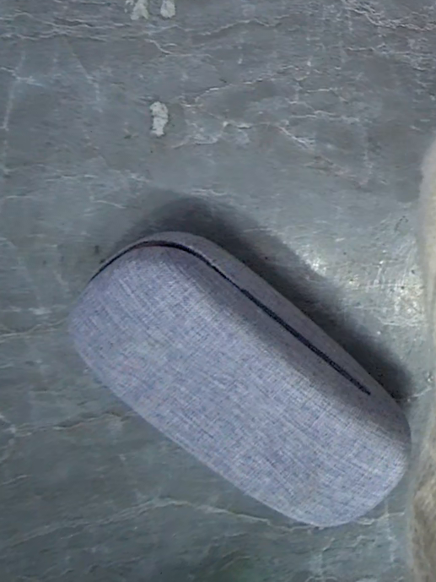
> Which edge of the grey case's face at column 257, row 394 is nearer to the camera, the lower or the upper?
upper
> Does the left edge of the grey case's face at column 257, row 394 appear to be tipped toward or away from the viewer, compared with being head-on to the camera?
away
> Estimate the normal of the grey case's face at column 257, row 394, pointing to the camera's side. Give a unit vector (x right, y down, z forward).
[-0.44, 0.53, -0.73]
